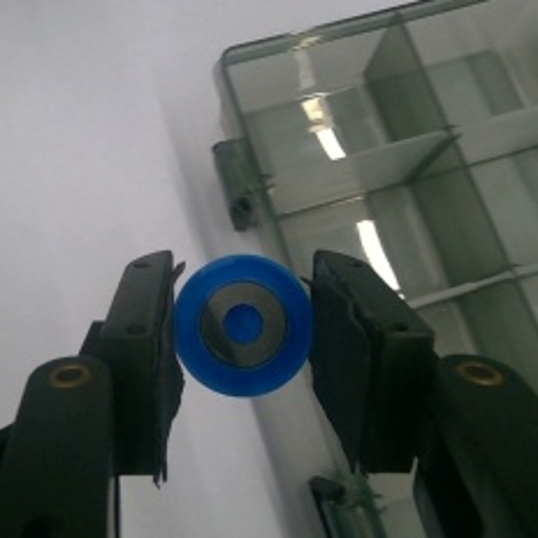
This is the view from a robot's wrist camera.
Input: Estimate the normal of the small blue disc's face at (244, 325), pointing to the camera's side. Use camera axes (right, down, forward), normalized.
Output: [0.13, 0.03, -0.99]
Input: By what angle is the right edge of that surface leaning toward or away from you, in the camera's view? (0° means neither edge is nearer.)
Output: 5 degrees away
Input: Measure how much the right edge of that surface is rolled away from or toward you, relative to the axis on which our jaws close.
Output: 1 degree toward
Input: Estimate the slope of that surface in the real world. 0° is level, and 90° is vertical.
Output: 14 degrees
